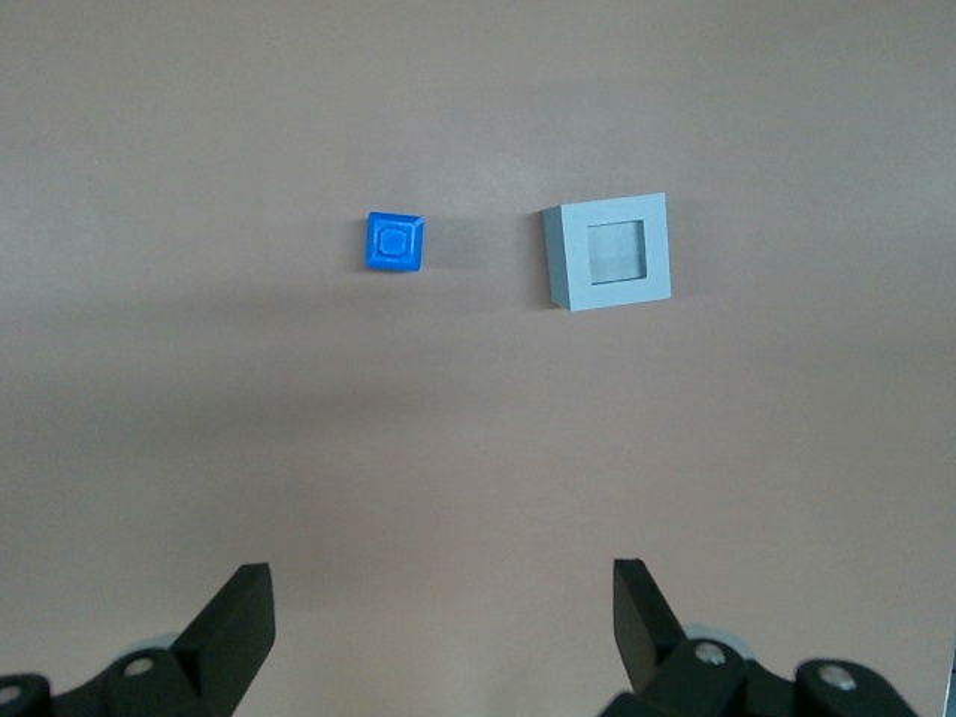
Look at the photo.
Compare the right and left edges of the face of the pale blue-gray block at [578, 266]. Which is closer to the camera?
Left.
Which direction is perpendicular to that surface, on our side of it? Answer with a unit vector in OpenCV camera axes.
x=0.11, y=0.16, z=-0.98
